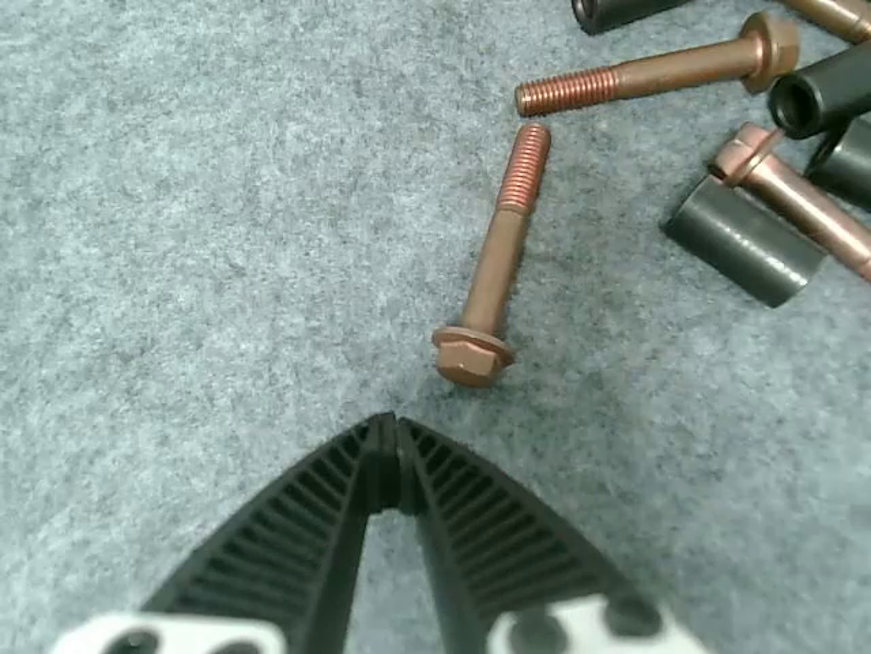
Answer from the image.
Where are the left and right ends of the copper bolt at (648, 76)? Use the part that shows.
(516, 102) and (799, 47)

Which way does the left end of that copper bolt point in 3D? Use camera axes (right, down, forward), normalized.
[-0.98, 0.16, 0.08]

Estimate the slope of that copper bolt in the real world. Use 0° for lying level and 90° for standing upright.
5°

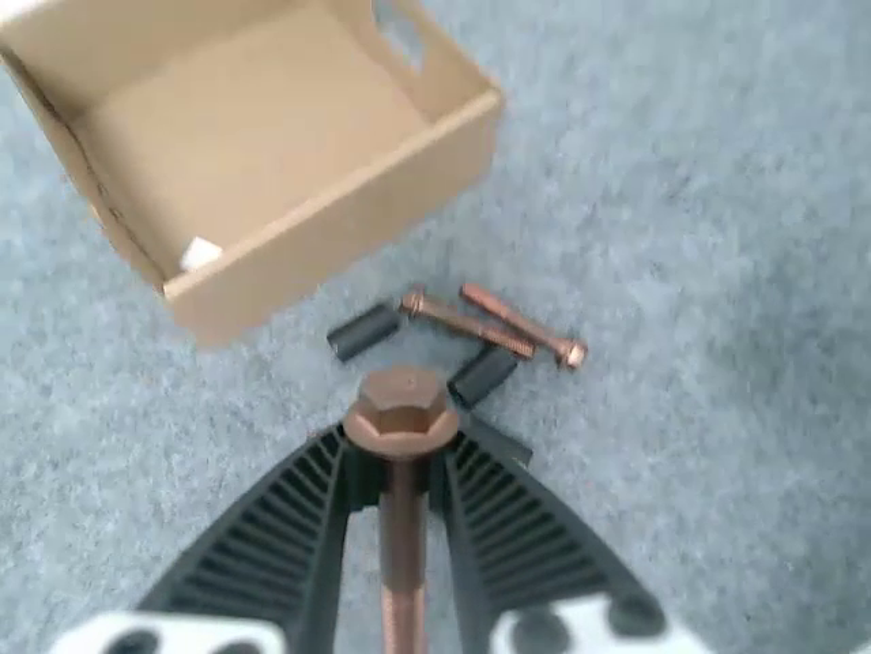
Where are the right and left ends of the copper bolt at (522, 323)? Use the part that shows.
(583, 361) and (462, 286)

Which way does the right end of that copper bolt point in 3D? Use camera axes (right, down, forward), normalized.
[0.80, 0.53, -0.27]

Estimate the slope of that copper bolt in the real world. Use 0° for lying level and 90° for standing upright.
6°

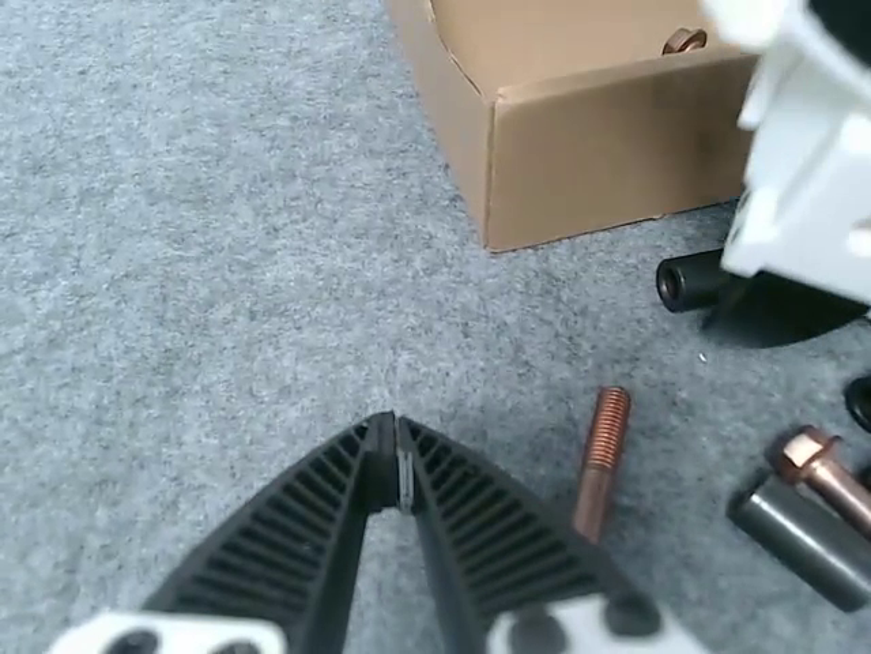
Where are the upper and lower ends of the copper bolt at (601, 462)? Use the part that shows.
(617, 387) and (585, 539)

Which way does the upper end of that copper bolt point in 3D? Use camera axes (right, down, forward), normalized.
[0.34, -0.76, 0.55]

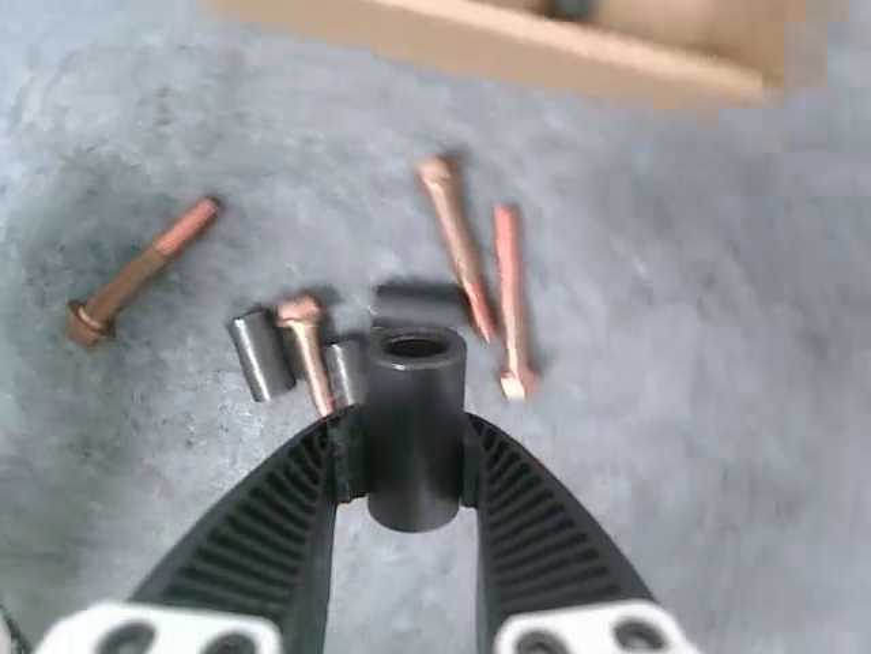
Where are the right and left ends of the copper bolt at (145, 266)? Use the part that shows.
(215, 199) and (70, 339)

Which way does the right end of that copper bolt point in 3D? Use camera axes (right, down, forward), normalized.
[0.73, -0.68, -0.07]

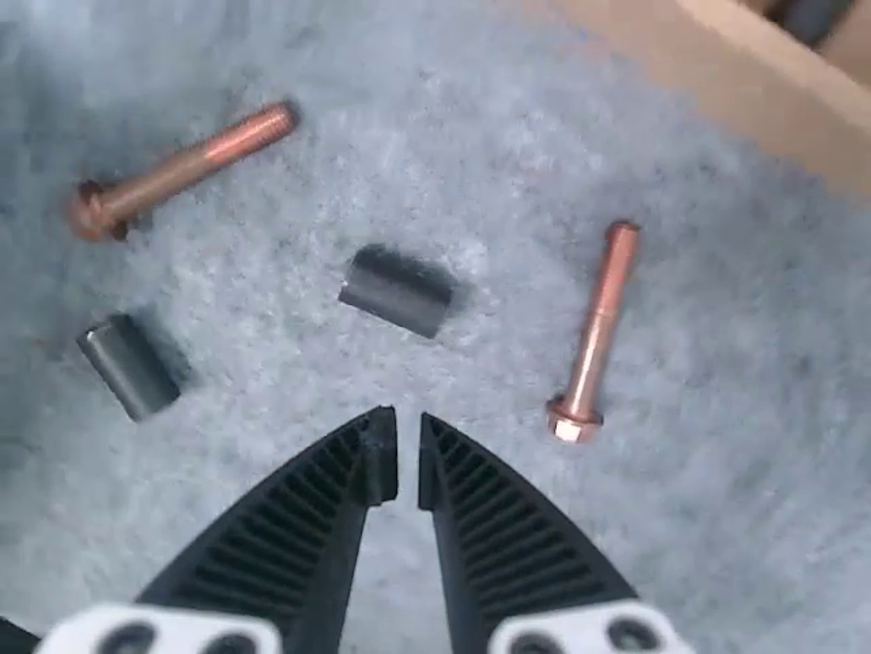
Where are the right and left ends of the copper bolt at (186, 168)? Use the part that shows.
(292, 113) and (72, 228)

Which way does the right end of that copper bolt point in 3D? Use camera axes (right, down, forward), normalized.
[0.89, -0.44, -0.08]

